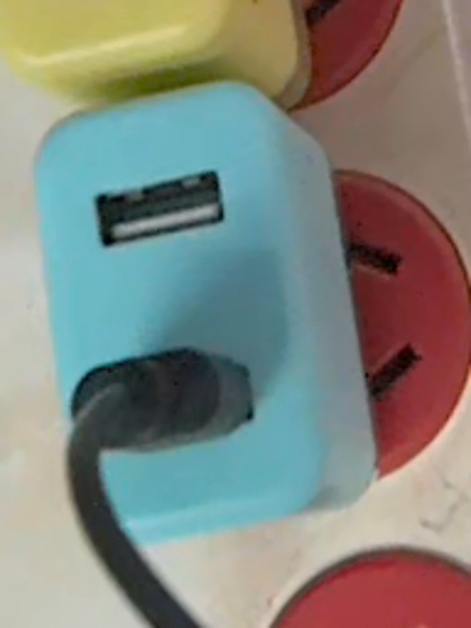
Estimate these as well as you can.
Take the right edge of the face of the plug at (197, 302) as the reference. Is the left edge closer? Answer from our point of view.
no
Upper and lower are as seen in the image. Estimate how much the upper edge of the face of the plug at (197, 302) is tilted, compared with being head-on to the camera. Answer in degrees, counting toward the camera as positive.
-7
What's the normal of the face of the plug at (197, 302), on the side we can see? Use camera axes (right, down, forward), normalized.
(-0.22, -0.12, -0.97)
